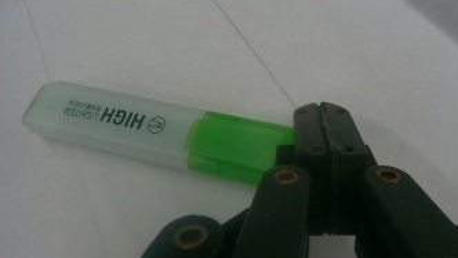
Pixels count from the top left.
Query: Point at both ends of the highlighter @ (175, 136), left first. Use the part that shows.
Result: (27, 103) and (289, 161)
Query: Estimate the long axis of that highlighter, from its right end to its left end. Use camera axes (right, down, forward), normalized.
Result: x=-0.90, y=-0.19, z=0.39
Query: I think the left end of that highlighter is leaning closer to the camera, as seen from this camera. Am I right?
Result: No
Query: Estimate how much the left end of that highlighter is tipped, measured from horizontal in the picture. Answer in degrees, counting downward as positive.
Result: -12
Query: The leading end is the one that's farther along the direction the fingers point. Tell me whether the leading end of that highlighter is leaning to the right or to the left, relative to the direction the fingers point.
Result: To the left
